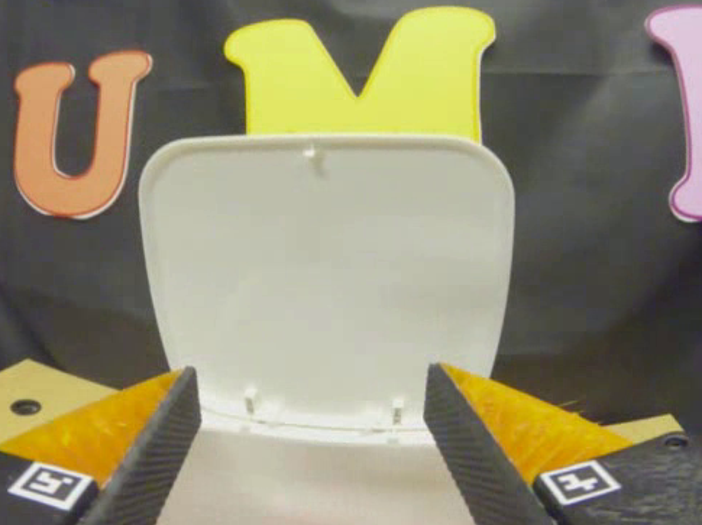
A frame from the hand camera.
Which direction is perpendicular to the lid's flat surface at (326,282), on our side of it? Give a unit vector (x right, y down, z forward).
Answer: (-0.11, 0.41, -0.91)
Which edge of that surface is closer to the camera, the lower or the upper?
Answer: The upper edge
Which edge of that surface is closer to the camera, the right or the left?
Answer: The right edge
